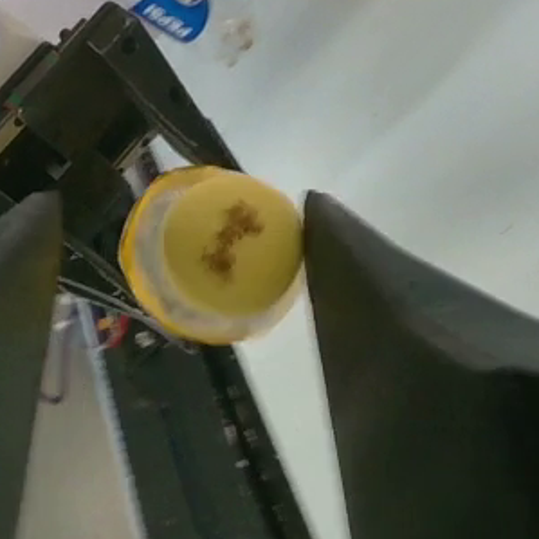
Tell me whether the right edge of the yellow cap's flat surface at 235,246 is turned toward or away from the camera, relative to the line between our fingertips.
Away from the camera.
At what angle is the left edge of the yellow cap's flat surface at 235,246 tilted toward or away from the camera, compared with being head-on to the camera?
Toward the camera by 18 degrees.
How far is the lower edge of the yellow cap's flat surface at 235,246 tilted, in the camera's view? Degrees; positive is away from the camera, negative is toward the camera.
-4
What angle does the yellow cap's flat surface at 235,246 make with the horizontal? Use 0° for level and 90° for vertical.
60 degrees.
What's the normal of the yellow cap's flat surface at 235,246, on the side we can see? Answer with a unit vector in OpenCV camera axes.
(0.35, -0.04, -0.94)
